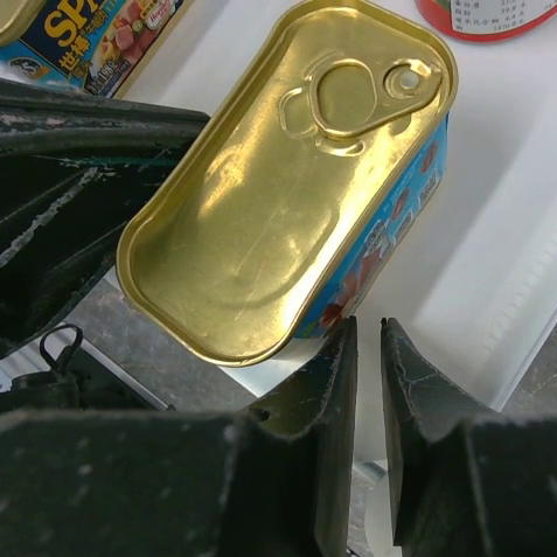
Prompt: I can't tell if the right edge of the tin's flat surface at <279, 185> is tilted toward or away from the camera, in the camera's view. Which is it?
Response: Toward.

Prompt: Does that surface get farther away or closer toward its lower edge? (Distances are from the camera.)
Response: Closer.

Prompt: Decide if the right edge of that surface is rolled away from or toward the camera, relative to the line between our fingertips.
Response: Toward.

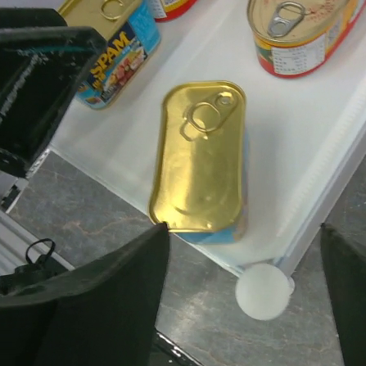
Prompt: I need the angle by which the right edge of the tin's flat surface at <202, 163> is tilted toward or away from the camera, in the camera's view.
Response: 15 degrees toward.

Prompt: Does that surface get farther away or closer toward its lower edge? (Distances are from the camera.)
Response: Closer.

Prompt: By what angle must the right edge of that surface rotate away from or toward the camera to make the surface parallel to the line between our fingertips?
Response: Turn it 6 degrees away from the camera.

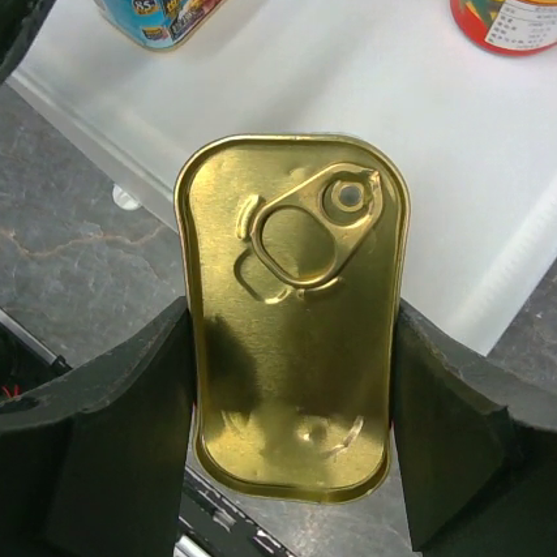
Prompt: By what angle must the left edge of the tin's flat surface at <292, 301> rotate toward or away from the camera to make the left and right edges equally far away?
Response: Turn it 4 degrees toward the camera.

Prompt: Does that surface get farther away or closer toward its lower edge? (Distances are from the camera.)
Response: Farther away.

